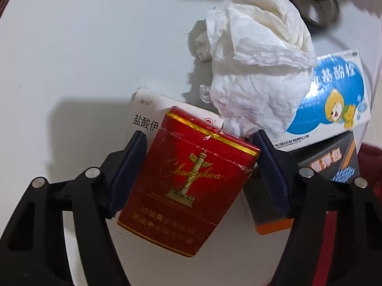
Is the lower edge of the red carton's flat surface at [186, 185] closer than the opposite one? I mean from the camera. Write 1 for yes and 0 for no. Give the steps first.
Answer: Normal (right, down, forward): (-0.10, 0.19, -0.98)
Result: 0
